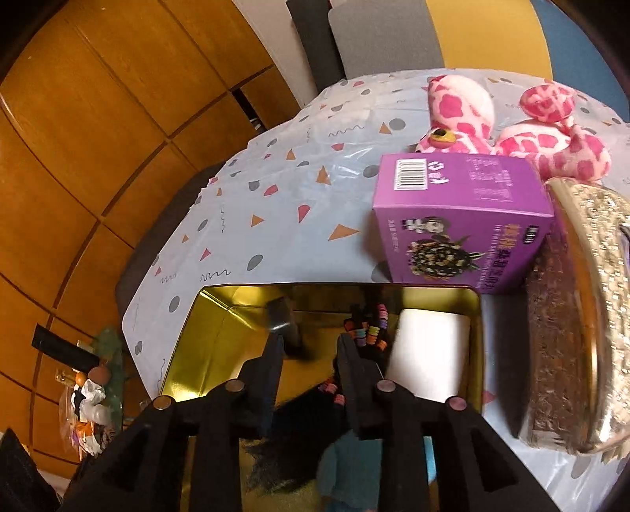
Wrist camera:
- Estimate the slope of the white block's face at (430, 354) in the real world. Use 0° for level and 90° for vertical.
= 0 deg
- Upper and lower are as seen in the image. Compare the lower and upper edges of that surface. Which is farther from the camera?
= upper
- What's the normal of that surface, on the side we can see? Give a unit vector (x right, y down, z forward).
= [-0.42, -0.55, -0.72]
